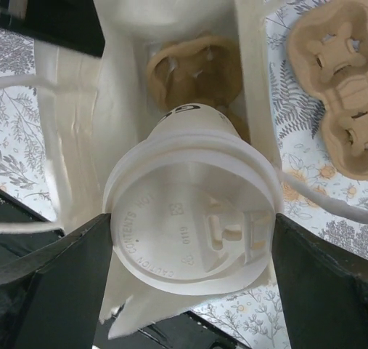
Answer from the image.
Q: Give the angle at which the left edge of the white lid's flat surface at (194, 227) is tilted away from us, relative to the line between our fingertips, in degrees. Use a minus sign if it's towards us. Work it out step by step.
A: Normal (right, down, forward): x=-0.02, y=0.30, z=-0.95
Line between the fingertips: x=1.00, y=-0.01, z=-0.04
Result: -1
